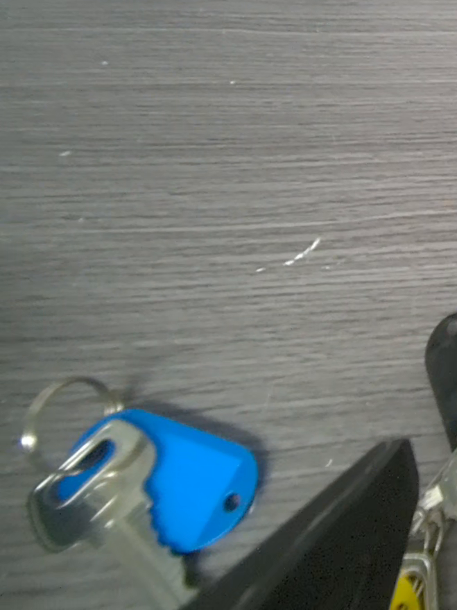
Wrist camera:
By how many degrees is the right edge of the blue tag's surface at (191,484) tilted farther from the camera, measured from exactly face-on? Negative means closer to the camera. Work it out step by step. Normal (right, down, forward): [-0.57, -0.33, -0.75]
Result: -37
